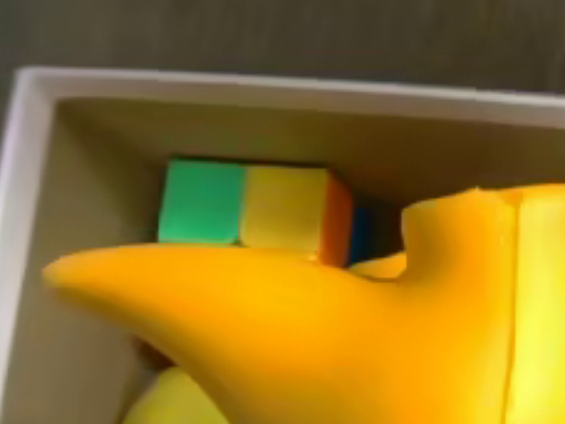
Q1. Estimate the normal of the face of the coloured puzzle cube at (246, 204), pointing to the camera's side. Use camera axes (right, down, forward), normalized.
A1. (-0.33, -0.24, -0.91)

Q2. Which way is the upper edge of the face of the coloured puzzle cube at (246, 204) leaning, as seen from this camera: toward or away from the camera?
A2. away

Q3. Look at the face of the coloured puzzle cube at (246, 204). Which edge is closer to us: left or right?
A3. right

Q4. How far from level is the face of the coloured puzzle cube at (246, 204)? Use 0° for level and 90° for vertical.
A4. 2°

